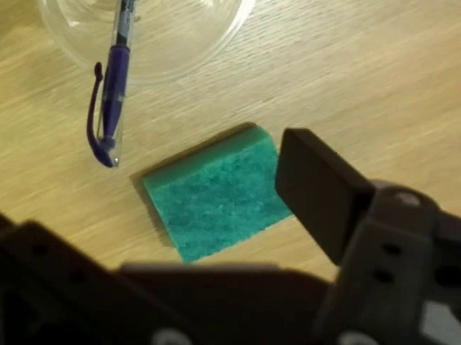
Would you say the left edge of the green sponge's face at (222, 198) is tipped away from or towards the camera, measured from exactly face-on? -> Towards the camera.
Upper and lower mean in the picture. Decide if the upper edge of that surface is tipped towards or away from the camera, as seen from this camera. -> Towards the camera.
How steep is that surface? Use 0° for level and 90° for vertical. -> 2 degrees.
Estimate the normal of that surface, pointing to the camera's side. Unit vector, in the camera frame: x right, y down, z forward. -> x=0.37, y=0.44, z=-0.81
